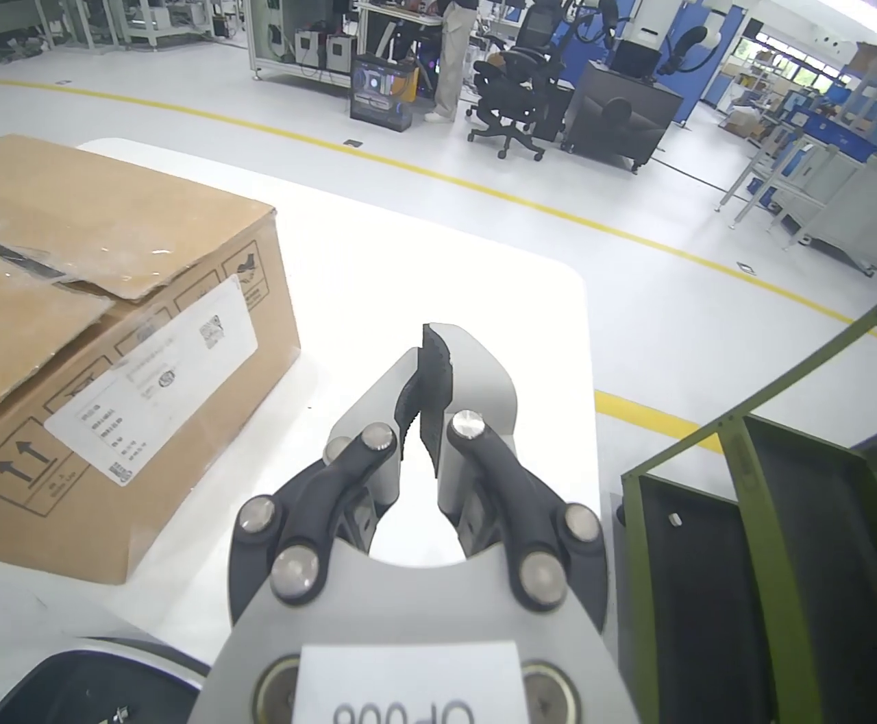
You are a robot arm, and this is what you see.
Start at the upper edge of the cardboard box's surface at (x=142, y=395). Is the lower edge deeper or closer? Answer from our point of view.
Deeper
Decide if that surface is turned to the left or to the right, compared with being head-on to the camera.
Right
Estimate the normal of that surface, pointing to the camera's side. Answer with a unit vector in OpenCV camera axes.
(0.94, 0.33, -0.07)
